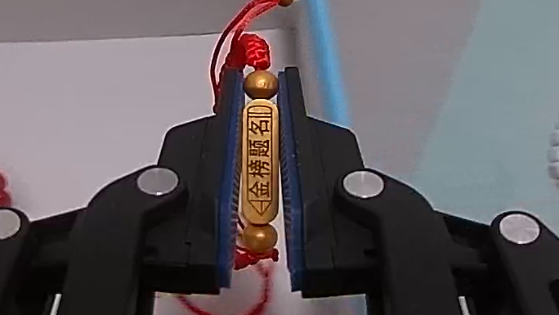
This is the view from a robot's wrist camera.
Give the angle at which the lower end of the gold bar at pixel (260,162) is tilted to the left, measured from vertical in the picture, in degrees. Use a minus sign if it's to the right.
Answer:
1
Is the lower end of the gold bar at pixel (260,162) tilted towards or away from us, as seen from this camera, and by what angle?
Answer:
5 degrees towards.
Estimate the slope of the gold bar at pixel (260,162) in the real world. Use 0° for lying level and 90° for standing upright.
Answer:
16 degrees.
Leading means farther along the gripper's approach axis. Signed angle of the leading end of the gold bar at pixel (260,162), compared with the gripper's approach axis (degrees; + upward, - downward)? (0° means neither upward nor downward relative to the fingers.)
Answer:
47
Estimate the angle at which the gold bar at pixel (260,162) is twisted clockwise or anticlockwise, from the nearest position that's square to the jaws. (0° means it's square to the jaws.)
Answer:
2 degrees clockwise.
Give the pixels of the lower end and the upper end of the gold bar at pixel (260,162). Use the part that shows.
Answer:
(258,225) and (261,99)
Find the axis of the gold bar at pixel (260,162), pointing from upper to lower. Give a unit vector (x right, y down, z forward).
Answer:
(-0.01, 0.99, -0.10)
